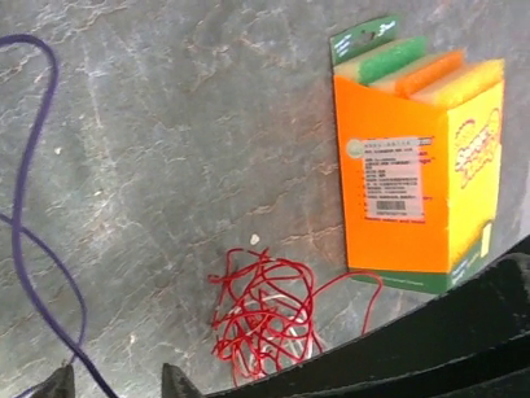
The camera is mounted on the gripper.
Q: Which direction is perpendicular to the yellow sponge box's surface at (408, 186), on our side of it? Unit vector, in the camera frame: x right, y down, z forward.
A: [-0.60, 0.34, -0.72]
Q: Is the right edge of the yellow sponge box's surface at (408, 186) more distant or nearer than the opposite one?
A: Nearer
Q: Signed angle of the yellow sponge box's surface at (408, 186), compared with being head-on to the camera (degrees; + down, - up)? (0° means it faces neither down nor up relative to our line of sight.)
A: 21
